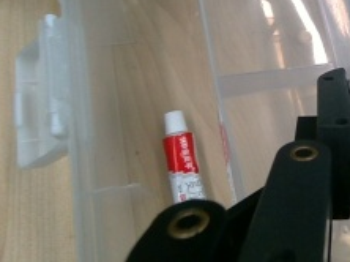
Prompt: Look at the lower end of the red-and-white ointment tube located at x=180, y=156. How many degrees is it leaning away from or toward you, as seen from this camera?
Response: Toward by 9°.

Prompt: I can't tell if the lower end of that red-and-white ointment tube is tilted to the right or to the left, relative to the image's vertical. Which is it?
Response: Right.

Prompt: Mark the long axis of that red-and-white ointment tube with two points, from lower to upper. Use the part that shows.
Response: x=188, y=202 and x=173, y=111

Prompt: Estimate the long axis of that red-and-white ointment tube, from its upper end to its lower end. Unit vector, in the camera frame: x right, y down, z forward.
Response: x=0.18, y=0.96, z=-0.22

